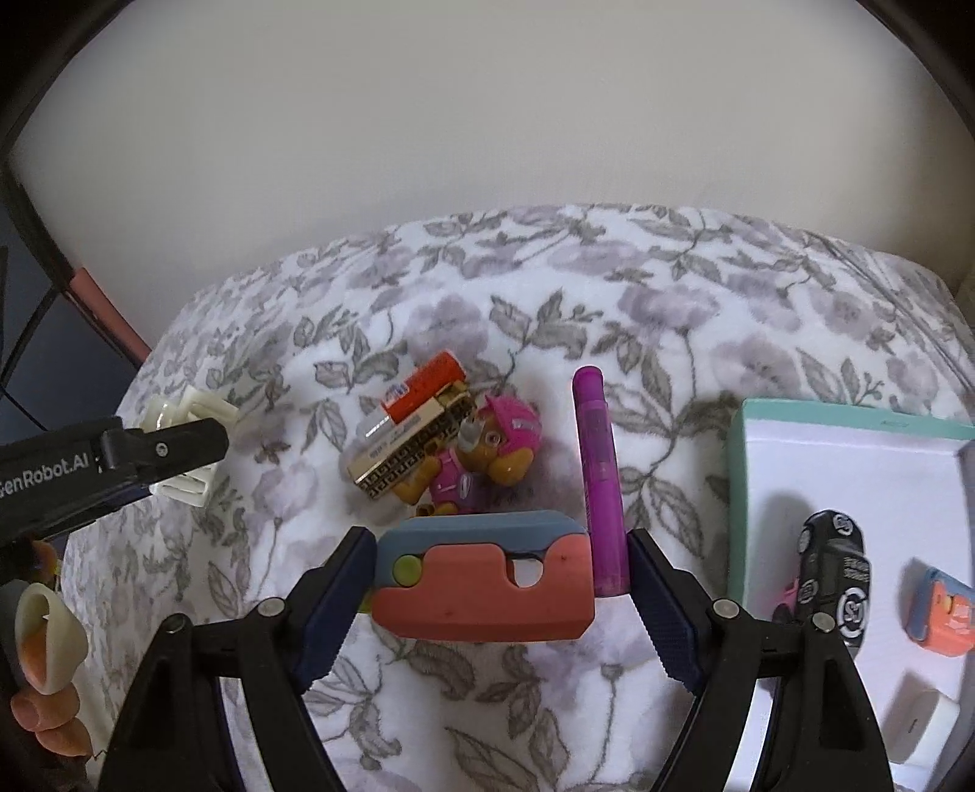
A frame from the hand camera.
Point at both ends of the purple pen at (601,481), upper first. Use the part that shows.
(584,366) and (612,596)
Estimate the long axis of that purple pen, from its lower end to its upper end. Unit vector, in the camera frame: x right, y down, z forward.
(0.00, -0.83, 0.56)
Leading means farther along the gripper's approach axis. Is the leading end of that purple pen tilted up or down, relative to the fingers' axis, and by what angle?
up by 46°
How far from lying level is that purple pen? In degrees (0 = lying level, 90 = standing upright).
2°
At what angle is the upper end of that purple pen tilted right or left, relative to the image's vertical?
left by 7°
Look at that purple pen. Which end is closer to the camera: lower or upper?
lower
